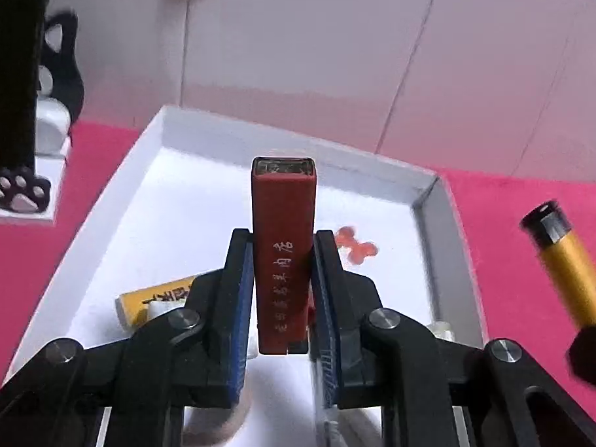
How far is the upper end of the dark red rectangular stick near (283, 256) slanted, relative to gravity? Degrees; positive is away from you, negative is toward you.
11
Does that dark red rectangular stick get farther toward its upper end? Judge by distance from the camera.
Nope
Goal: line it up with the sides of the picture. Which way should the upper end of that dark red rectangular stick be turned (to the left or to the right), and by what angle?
Turn it 1 degree to the left
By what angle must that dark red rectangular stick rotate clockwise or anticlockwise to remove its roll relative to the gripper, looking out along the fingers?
0 degrees
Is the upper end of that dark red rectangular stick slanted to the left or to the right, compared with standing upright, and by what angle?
15 degrees to the left
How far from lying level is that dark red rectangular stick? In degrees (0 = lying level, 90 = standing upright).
72 degrees
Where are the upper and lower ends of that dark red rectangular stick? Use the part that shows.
(285, 157) and (281, 354)
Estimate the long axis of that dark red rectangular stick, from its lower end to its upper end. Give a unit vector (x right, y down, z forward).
[0.03, -0.83, -0.56]
